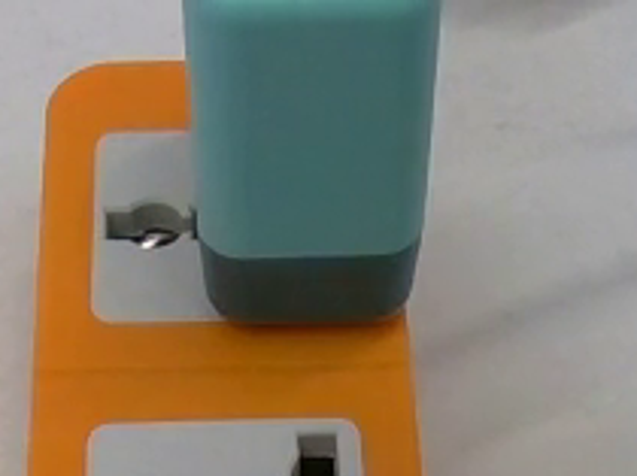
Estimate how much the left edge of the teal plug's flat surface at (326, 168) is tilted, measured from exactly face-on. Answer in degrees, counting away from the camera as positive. -3
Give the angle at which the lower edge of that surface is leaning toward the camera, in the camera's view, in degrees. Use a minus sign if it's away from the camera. -31
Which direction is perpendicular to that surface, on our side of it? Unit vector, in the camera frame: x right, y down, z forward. [0.05, 0.56, -0.83]
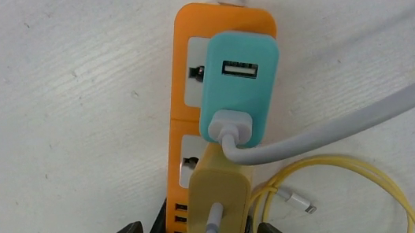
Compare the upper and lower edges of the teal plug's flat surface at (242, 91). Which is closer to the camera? Upper.
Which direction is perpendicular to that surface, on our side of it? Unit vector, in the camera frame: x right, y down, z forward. [-0.15, 0.24, -0.96]
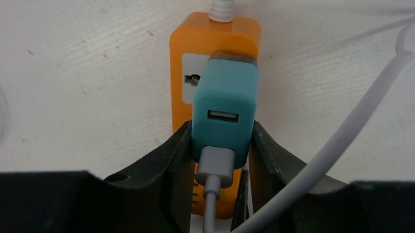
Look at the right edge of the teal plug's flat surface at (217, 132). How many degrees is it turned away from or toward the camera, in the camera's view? 6 degrees toward.
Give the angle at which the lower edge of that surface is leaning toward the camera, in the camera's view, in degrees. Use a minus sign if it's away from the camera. -33
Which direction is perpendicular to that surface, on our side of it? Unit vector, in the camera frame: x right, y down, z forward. [-0.13, 0.49, -0.86]
